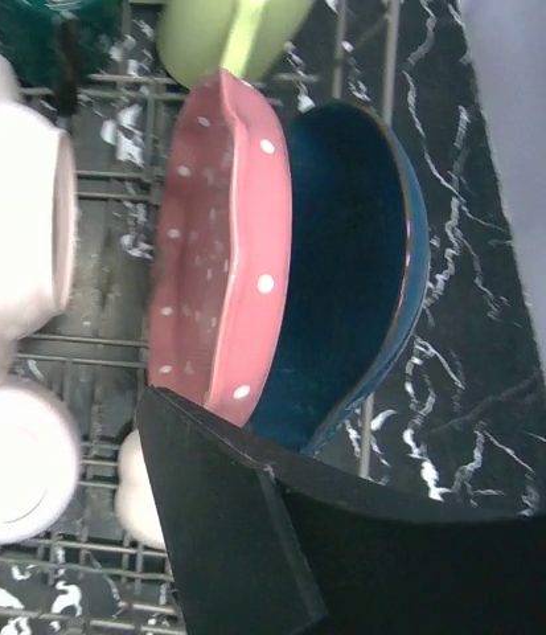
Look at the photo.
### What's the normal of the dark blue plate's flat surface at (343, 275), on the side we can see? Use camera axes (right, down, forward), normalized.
x=-0.93, y=-0.09, z=-0.36

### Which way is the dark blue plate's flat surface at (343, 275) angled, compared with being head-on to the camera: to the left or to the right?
left

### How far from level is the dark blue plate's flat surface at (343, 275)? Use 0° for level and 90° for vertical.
89°

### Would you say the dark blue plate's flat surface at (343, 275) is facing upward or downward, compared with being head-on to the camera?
up

